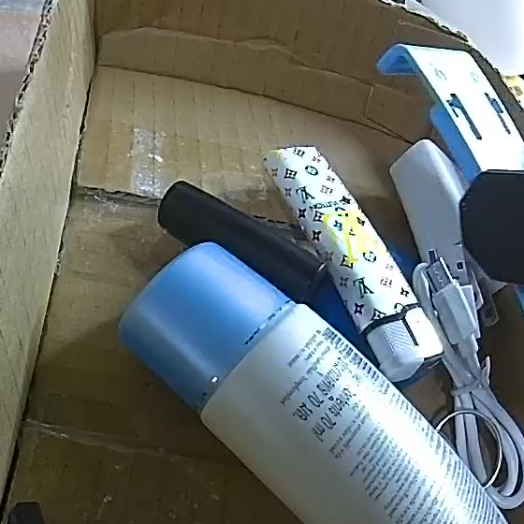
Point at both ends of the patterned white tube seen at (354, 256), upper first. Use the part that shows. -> (276, 146) and (420, 375)
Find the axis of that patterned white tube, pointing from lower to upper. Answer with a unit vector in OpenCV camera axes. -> x=-0.44, y=-0.75, z=0.49
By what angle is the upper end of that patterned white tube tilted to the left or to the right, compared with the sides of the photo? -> 32° to the left
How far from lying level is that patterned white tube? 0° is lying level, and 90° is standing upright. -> 2°
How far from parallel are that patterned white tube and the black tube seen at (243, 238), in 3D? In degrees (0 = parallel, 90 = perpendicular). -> 32°
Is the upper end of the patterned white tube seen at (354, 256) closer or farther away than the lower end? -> farther away
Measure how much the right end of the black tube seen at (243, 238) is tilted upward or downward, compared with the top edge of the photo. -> 29° downward
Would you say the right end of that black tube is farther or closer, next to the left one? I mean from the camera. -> closer
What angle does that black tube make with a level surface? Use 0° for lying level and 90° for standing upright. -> 11°
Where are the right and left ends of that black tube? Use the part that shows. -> (321, 284) and (163, 196)
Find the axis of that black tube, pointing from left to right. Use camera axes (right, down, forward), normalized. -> x=0.85, y=0.46, z=-0.26
